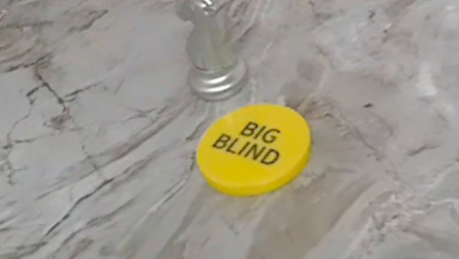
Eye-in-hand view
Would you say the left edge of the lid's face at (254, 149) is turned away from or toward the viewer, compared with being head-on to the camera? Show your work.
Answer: Normal (right, down, forward): (-0.21, -0.74, -0.64)
Result: away
